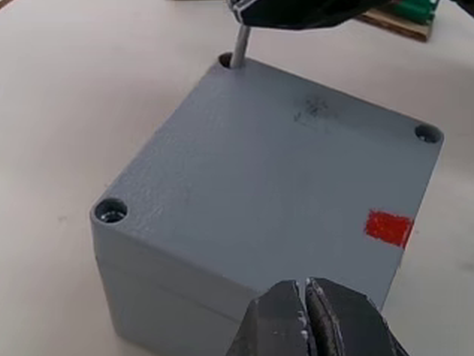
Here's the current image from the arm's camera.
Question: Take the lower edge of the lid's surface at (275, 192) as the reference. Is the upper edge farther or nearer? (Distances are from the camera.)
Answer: farther

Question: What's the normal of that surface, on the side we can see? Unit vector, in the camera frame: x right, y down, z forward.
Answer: [0.10, -0.67, -0.73]

